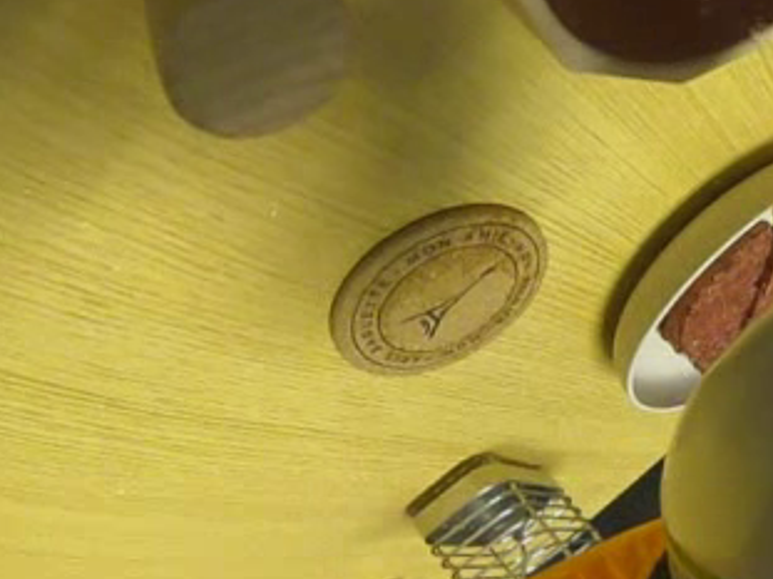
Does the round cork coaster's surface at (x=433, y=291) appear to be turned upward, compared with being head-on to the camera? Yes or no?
No
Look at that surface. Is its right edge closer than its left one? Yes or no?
No
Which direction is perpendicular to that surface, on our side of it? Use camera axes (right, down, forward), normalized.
(0.45, 0.62, -0.65)
